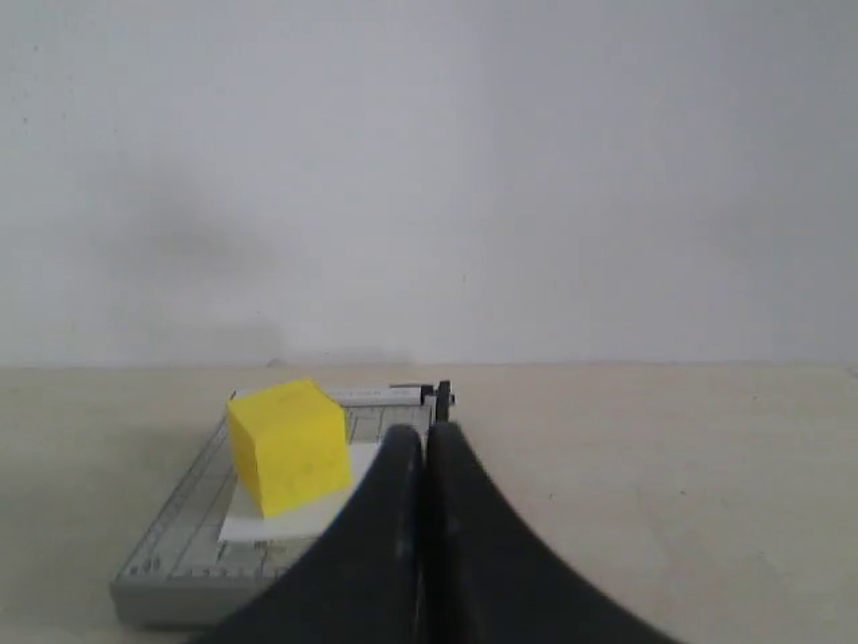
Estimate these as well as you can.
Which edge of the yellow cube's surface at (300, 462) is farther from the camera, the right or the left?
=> right
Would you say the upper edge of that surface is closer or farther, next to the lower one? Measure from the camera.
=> closer
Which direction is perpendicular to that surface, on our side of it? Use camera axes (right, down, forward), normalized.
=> [0.54, 0.32, -0.78]
